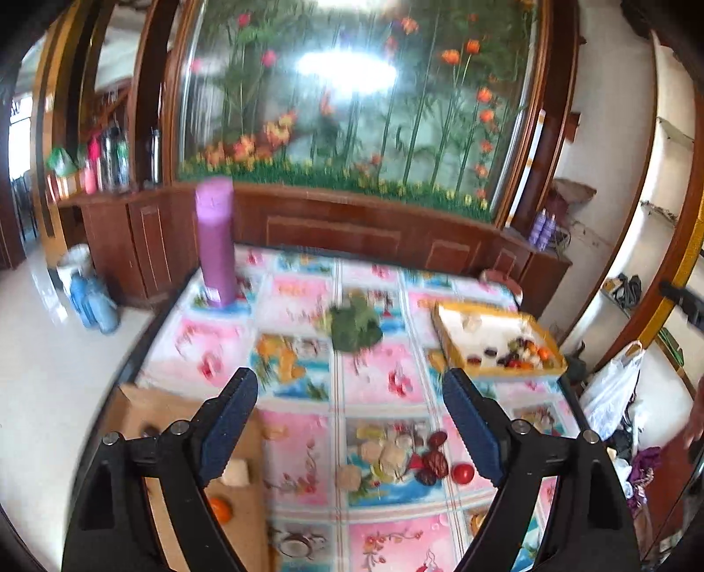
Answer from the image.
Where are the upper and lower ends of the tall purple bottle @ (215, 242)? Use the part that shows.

(210, 178) and (226, 307)

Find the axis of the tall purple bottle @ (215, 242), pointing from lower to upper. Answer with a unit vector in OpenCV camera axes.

[0.14, -0.80, -0.58]

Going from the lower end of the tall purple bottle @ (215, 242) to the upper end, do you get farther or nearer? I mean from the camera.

nearer

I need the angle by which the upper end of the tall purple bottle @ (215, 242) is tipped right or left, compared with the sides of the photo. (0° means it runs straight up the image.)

7 degrees left

